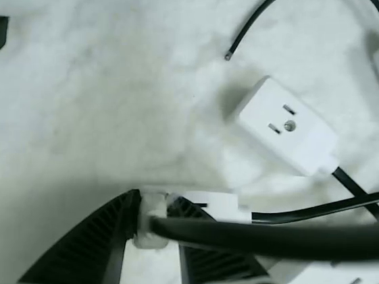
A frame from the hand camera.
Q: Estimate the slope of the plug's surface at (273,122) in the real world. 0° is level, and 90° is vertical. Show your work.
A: Normal (right, down, forward): (0.13, -0.13, -0.98)
Up: (0.11, -0.19, -0.97)
Result: 4°
